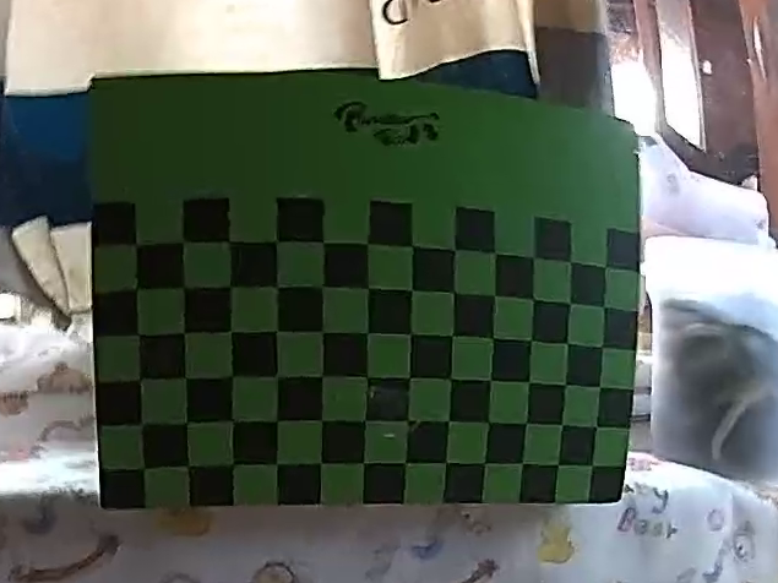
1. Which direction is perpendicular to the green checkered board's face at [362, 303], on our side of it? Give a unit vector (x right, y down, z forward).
[0.25, 0.00, -0.97]
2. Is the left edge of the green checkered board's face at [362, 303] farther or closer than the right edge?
closer
